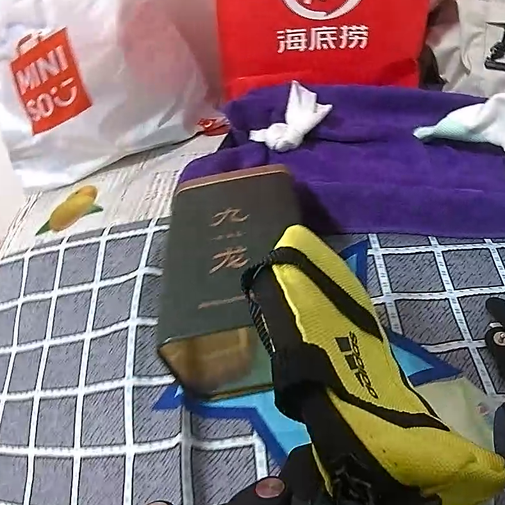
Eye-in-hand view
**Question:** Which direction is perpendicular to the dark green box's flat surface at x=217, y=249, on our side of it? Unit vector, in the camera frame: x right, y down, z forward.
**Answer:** x=-0.19, y=-0.70, z=-0.69

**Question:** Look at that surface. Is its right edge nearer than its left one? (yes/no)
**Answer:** yes

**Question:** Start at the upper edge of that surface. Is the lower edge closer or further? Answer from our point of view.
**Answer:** closer

